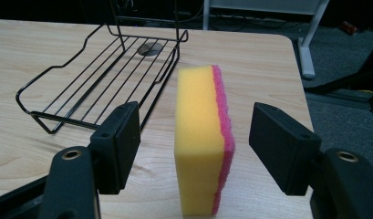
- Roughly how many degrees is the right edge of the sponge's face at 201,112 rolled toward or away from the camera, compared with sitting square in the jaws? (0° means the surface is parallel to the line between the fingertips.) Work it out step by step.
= Normal (right, down, forward): x=-0.09, y=-0.67, z=-0.73
Line between the fingertips: x=1.00, y=0.01, z=0.04
Result: Toward the camera by 7 deg.
